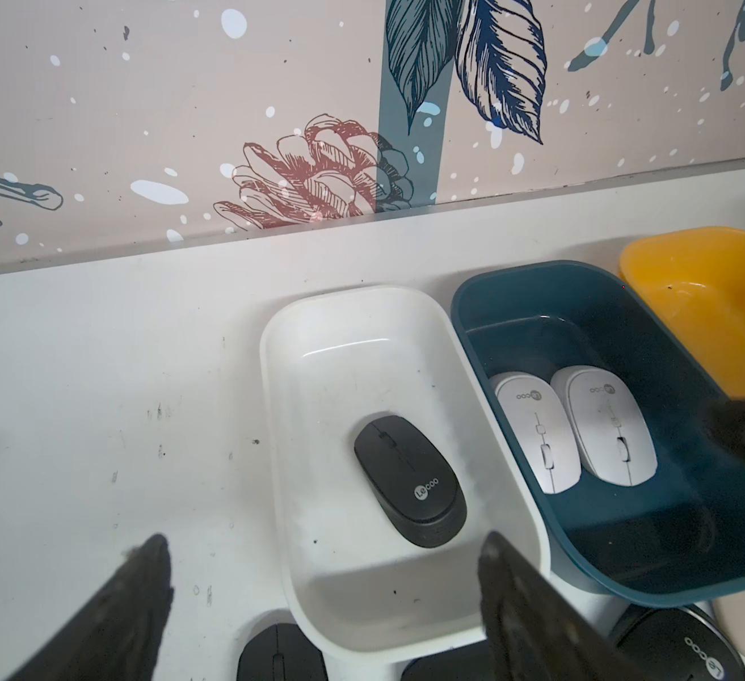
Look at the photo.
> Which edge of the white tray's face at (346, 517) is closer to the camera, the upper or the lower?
the lower edge
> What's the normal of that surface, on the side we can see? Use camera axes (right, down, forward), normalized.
(0.06, -0.59, -0.81)
